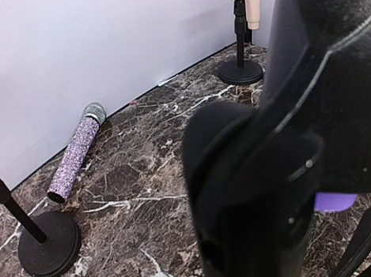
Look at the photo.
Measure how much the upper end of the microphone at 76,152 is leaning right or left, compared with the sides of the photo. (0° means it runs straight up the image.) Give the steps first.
Ends: upper 99,103; lower 56,202
Result: 24° right
